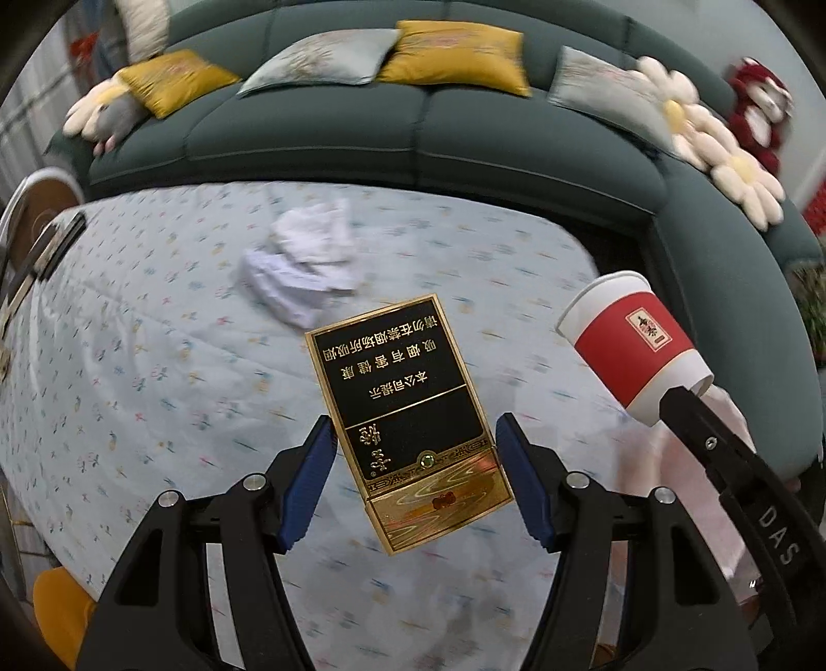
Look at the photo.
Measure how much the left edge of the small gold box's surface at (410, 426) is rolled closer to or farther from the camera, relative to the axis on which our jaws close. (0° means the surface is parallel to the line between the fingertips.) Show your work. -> Normal (right, down, forward): [0.13, -0.25, -0.96]
Line between the fingertips: [1.00, 0.01, 0.01]
Result: 7° closer.
